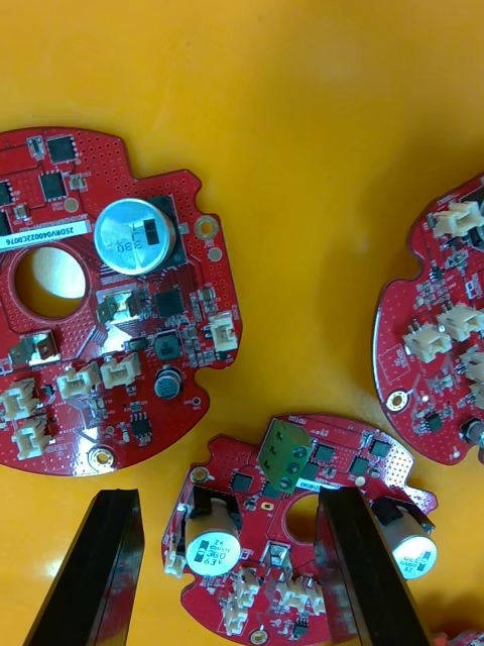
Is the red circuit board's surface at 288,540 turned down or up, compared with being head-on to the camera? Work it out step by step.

Normal (right, down, forward): (0.15, 0.21, -0.97)
Result: Down.

